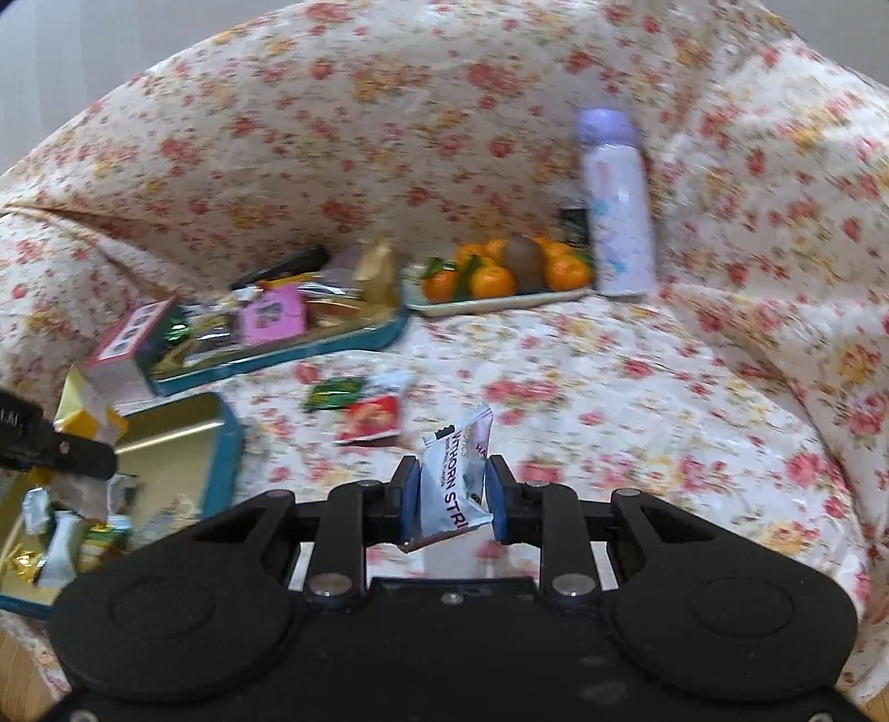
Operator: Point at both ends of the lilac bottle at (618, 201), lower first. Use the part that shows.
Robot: (624, 296) and (604, 108)
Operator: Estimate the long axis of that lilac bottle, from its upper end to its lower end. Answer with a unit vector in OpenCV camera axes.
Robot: (0.09, 0.97, 0.21)
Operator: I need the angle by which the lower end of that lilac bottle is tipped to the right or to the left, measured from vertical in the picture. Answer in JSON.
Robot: {"direction": "right", "degrees": 6}
